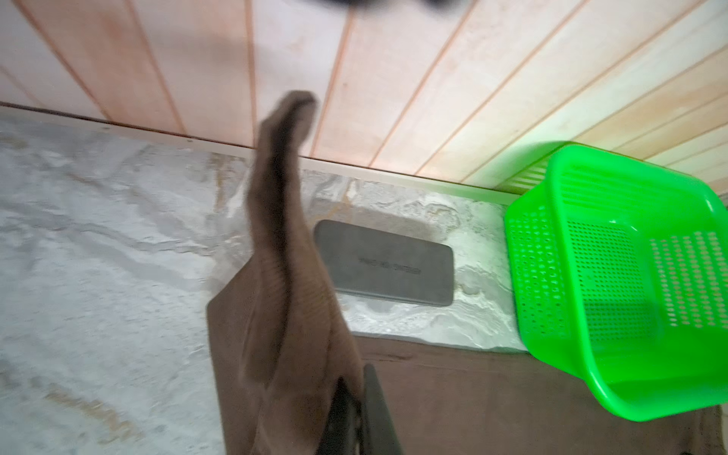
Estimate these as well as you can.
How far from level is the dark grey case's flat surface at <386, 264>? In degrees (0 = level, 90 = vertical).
1 degree
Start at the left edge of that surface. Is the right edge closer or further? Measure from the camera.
further
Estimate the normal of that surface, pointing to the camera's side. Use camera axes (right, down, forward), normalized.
x=0.33, y=-0.24, z=-0.91
